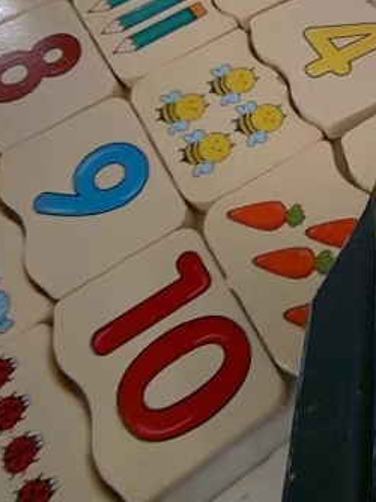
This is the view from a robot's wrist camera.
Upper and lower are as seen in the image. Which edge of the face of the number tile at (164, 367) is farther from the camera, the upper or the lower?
the upper edge
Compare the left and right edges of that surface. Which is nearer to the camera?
the right edge
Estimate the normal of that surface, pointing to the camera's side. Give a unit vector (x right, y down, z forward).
(-0.33, -0.37, -0.87)
